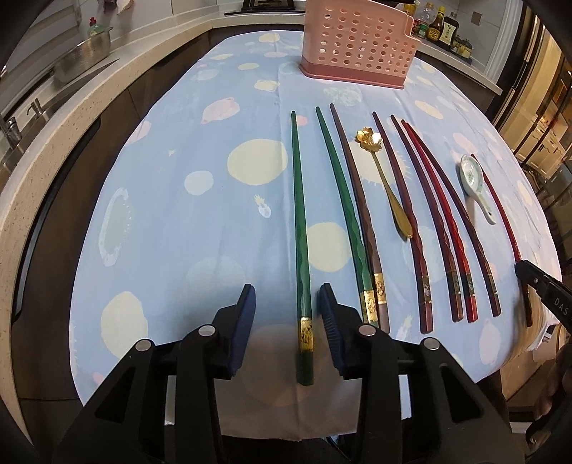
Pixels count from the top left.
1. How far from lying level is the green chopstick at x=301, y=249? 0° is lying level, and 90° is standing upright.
1°
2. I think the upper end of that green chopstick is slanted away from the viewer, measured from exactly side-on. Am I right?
yes
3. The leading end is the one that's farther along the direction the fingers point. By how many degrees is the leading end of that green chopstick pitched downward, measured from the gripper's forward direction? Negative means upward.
-46
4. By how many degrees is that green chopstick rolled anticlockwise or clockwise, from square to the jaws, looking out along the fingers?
anticlockwise by 1°
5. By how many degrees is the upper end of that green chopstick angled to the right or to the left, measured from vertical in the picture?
left by 3°
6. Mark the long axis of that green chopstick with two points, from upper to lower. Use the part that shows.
x=293, y=111 and x=306, y=386
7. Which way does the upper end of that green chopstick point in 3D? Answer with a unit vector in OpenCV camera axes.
[-0.01, -0.88, 0.47]
